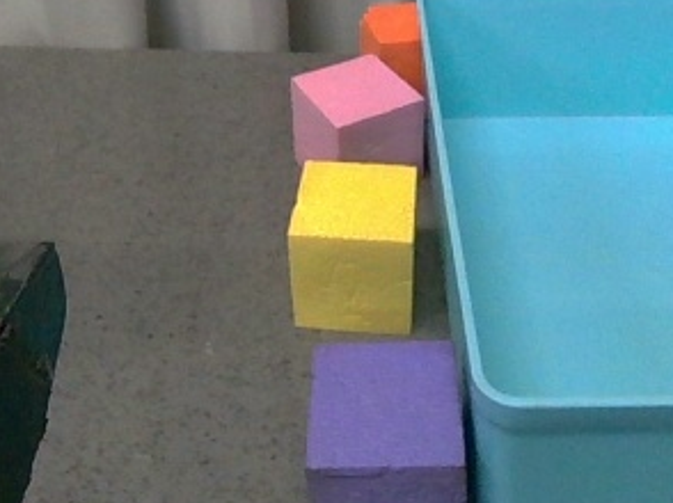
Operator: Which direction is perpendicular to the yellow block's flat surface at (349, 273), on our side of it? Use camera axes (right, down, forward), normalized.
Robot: [-0.12, 0.69, -0.72]
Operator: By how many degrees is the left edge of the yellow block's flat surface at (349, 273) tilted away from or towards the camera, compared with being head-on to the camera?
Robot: away by 9 degrees
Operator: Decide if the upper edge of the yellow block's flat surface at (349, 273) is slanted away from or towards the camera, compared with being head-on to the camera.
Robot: towards
